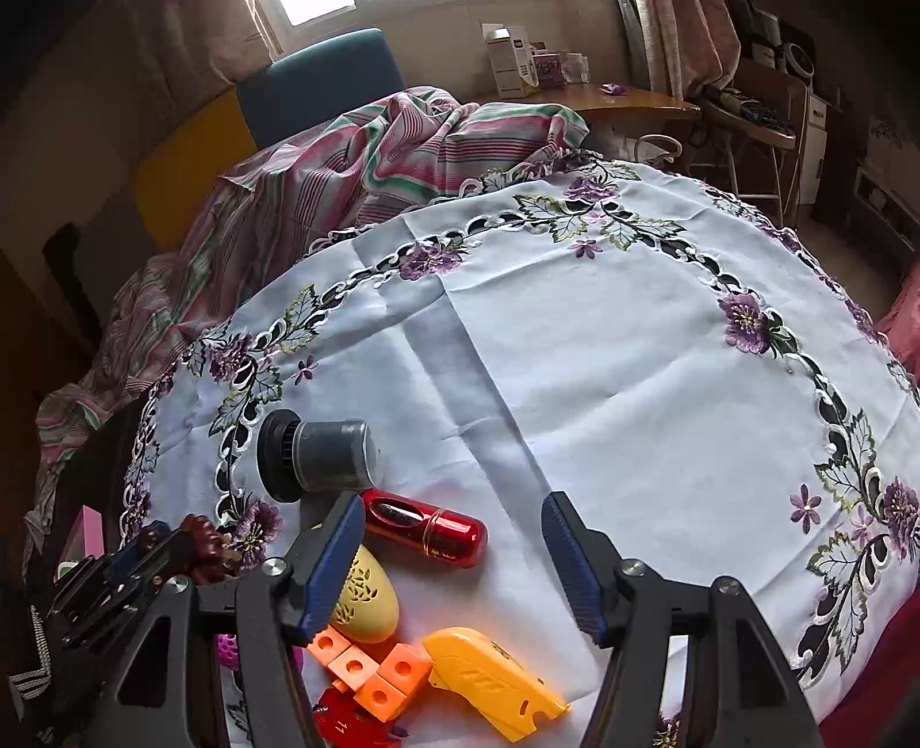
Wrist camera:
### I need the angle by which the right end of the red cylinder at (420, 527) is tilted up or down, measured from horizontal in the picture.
Down by 21°.

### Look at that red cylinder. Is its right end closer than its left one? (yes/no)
Yes.

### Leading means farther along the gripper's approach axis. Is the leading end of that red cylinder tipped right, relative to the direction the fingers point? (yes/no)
No.

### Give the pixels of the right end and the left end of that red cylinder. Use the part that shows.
(484, 550) and (357, 502)

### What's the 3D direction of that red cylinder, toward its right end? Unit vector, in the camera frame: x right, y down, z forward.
x=0.90, y=0.14, z=-0.42

